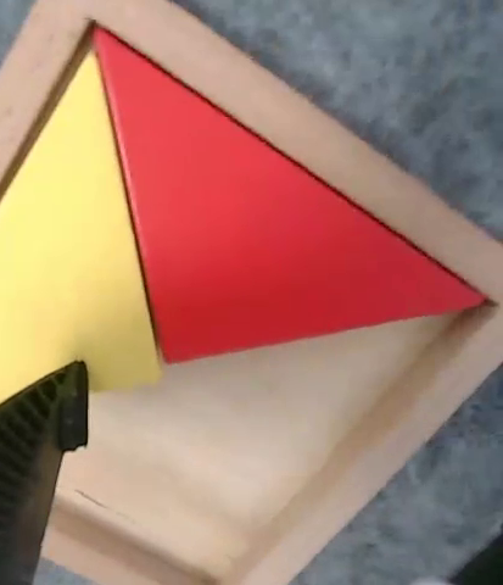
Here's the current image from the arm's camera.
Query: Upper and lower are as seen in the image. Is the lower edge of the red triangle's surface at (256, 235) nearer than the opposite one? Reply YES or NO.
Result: NO
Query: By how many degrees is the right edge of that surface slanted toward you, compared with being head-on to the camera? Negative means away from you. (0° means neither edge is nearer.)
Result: -12
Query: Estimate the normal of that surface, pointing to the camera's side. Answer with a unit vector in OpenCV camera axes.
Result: (0.20, 0.31, -0.93)
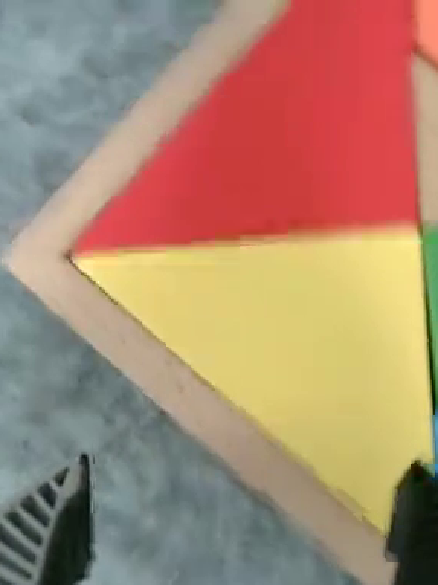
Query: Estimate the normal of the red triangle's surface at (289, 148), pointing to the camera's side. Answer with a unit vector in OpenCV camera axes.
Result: (-0.07, -0.04, -1.00)
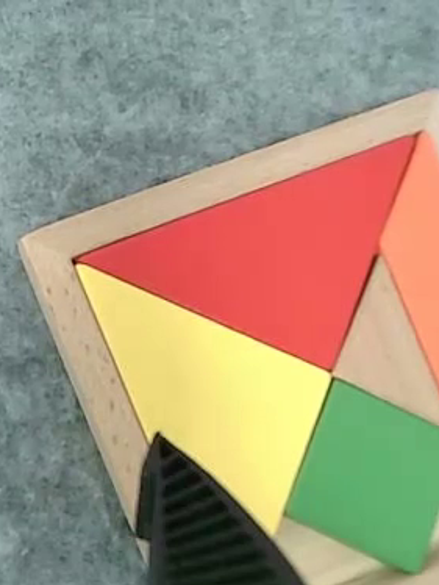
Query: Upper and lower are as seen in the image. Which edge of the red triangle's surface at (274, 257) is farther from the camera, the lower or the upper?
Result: Upper
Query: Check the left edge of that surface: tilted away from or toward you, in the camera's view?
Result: Toward
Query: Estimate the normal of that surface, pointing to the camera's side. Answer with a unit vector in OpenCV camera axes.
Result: (0.33, -0.22, -0.92)
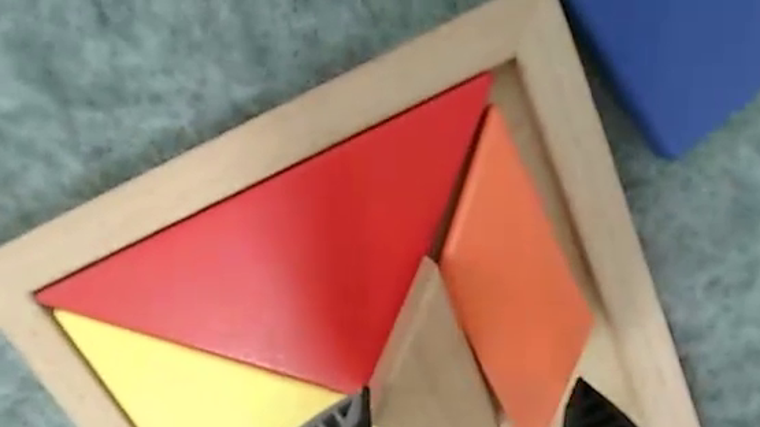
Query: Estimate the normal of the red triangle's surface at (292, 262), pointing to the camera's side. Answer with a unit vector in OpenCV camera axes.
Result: (-0.04, 0.24, -0.97)
